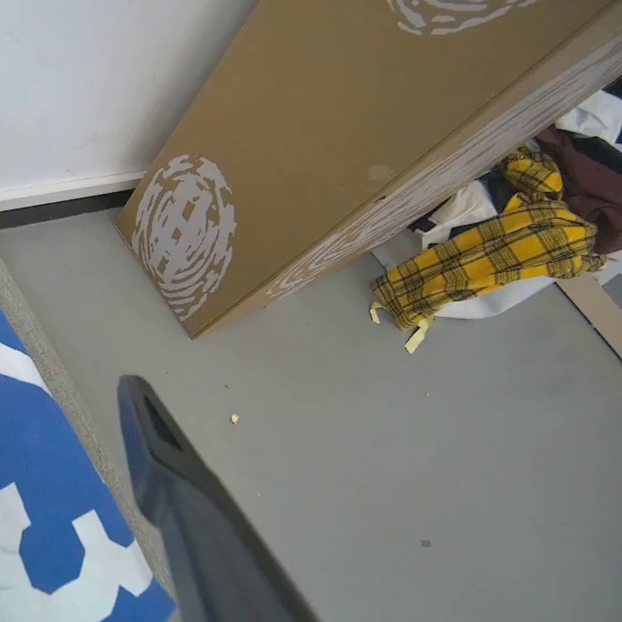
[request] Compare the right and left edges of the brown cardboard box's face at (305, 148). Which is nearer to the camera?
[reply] Right.
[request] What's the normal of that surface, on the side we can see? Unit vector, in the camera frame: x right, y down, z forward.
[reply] (-0.44, 0.25, -0.86)
